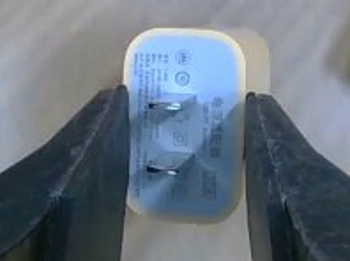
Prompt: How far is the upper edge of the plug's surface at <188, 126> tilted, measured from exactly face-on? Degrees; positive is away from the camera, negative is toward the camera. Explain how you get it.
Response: Normal (right, down, forward): x=-0.21, y=0.07, z=-0.98
Result: -4

